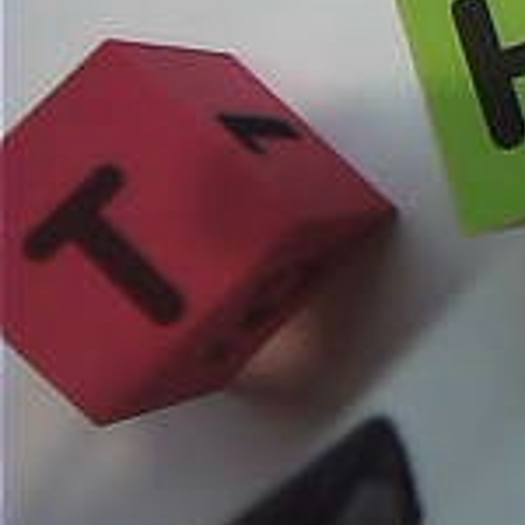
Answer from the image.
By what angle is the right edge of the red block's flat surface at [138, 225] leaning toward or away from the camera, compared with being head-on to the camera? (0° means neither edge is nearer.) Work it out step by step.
Normal (right, down, forward): x=-0.37, y=0.02, z=-0.93
Result: 25° toward the camera
